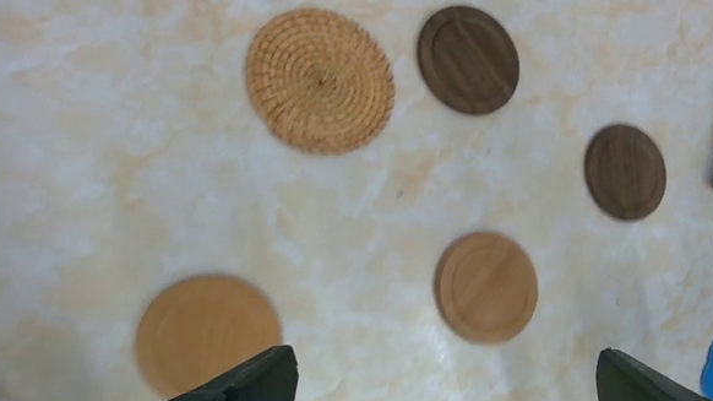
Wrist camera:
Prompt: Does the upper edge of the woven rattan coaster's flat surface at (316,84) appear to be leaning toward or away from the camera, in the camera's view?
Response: away from the camera

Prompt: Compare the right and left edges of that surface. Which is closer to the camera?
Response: the left edge

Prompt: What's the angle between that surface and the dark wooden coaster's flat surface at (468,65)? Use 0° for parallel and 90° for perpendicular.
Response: 1°

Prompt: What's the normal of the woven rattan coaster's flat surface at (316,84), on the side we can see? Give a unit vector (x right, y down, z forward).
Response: [0.20, -0.20, -0.96]

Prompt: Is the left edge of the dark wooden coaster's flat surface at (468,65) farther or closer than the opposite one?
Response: closer

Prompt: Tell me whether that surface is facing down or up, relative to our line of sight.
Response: up

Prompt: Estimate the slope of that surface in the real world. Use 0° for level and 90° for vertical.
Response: 0°

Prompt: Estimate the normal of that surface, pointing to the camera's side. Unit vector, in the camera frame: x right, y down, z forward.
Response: [0.21, -0.20, -0.96]

